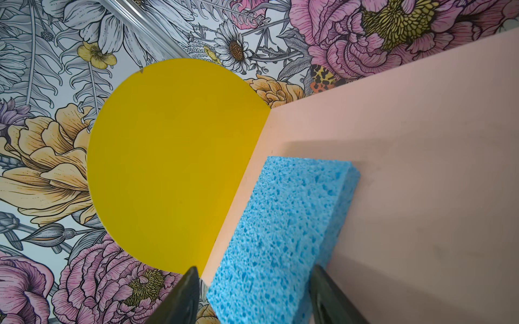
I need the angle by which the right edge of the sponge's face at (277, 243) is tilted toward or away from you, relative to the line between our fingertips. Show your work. Normal (right, down, forward): x=-0.62, y=-0.48, z=-0.62
Line between the fingertips: x=1.00, y=0.00, z=0.04
Result: Toward by 40 degrees
